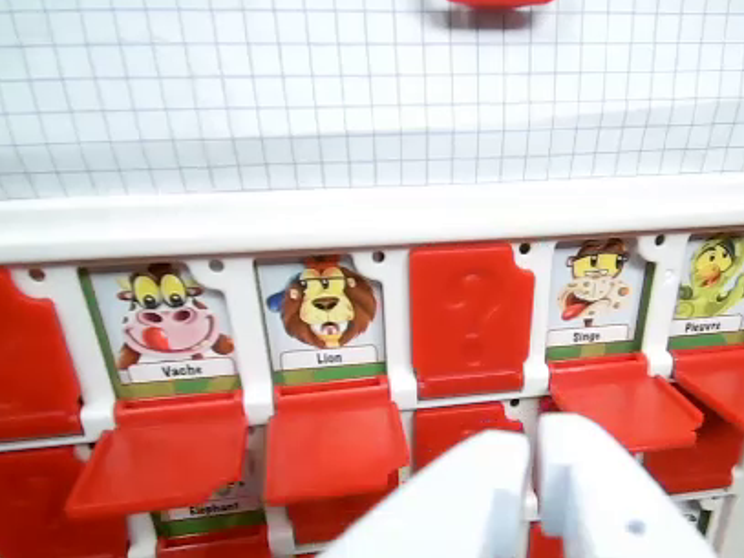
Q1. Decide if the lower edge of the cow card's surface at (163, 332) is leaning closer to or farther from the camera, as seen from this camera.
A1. Farther

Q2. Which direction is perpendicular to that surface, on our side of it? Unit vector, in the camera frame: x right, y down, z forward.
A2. x=0.08, y=0.35, z=-0.93

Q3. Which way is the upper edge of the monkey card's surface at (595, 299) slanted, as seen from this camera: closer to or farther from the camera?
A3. Closer

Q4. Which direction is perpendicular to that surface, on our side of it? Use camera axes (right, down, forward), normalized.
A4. x=0.07, y=0.36, z=-0.93

